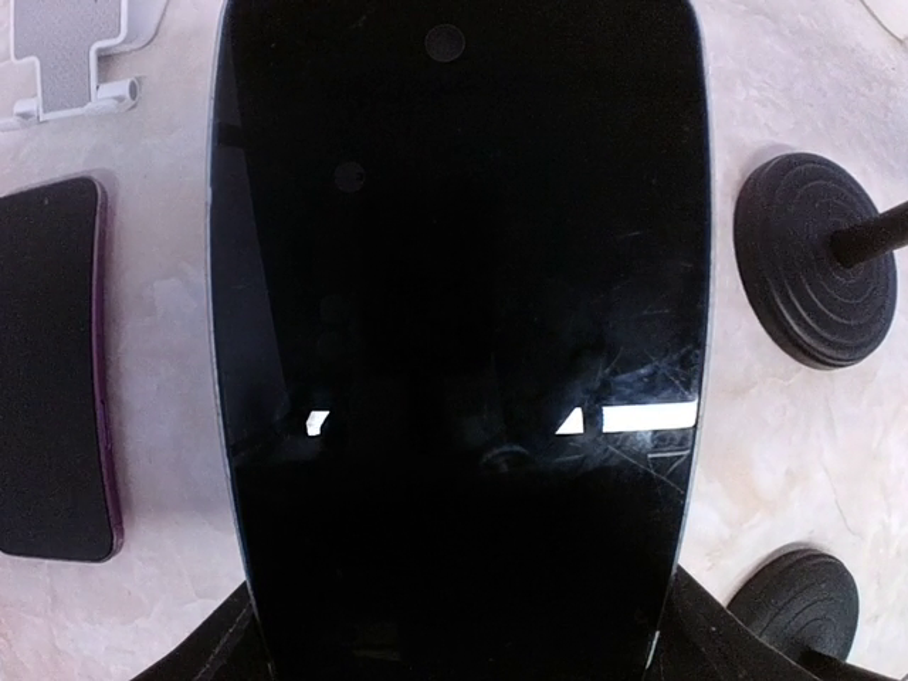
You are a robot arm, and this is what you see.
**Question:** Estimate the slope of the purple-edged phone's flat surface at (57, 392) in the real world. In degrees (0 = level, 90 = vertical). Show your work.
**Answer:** Normal (right, down, forward): x=0.17, y=-0.10, z=-0.98
Up: x=0.16, y=-0.12, z=-0.98
Result: 1 degree

